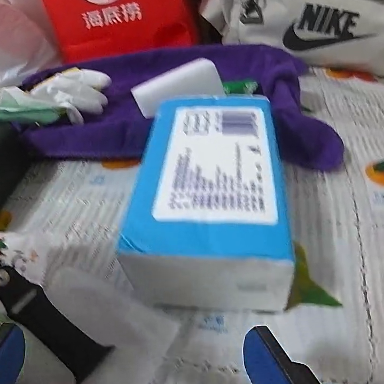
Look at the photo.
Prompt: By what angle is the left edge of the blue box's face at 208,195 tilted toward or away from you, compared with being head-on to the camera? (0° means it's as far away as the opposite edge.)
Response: Away by 5 degrees.

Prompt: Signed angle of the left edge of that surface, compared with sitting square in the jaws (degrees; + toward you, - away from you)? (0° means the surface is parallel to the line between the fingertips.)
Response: -13

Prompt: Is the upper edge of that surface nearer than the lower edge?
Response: Nope.

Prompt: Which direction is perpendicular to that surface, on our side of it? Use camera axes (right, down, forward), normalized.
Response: x=-0.10, y=-0.72, z=-0.69

